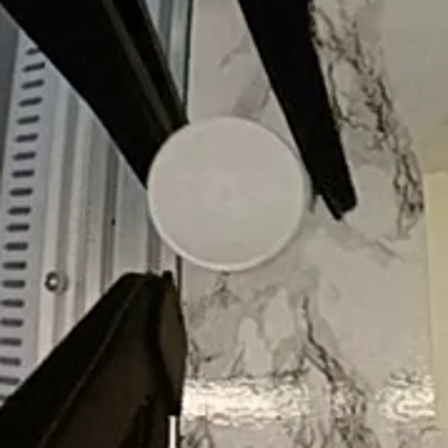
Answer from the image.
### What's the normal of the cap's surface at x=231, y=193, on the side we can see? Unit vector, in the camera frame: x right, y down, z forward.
[-0.26, -0.04, -0.96]

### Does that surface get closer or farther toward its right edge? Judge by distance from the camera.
Closer.

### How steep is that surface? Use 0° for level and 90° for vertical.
19 degrees.

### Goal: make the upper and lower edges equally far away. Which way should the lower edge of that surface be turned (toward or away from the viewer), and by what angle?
Turn it away from the viewer by 4 degrees.

